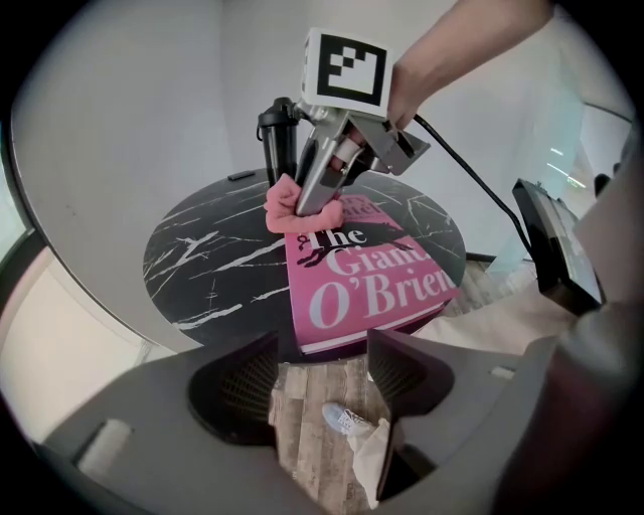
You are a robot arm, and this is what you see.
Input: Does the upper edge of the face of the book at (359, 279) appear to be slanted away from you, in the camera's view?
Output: Yes.
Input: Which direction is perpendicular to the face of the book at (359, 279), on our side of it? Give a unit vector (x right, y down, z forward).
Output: (0.02, -0.73, -0.69)
